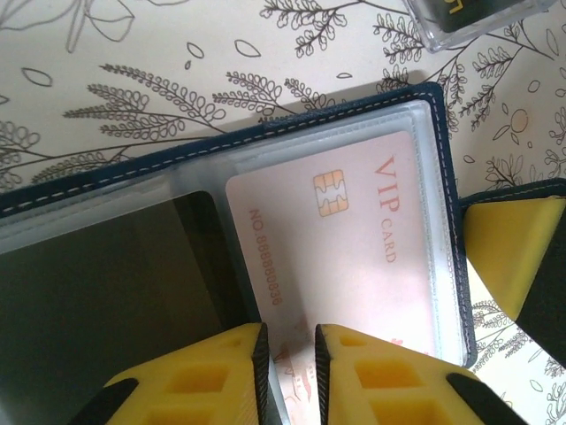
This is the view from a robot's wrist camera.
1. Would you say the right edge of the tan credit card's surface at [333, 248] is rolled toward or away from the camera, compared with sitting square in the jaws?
Away.
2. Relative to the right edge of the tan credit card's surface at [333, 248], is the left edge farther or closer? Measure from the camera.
Closer.
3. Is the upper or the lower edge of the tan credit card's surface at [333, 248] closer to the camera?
Upper.
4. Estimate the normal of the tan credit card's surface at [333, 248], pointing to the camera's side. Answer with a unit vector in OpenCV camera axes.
x=0.33, y=0.19, z=-0.93
